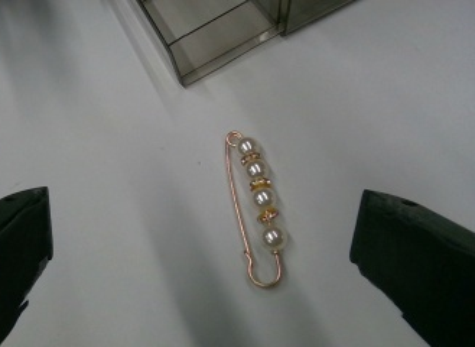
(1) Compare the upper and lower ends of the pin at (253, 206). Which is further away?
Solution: the upper end
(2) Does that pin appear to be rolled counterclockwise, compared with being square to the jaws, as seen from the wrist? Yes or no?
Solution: yes
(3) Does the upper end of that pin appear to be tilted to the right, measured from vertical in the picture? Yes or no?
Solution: no
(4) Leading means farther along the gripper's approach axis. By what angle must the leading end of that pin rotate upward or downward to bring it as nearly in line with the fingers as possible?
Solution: turn it downward by 50°
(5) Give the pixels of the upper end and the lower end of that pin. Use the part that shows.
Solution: (235, 130) and (272, 286)
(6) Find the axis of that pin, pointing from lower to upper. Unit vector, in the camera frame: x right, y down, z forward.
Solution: (-0.20, -0.91, 0.36)
